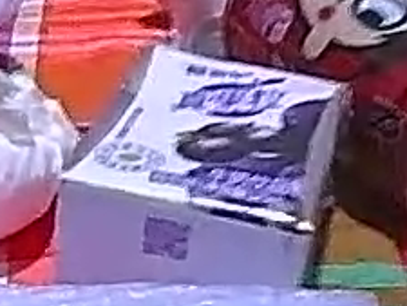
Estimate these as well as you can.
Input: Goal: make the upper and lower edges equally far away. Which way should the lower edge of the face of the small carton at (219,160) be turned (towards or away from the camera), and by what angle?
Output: Turn it 63 degrees away from the camera.
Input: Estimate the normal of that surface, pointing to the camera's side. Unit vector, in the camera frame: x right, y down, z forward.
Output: x=0.08, y=-0.89, z=-0.45
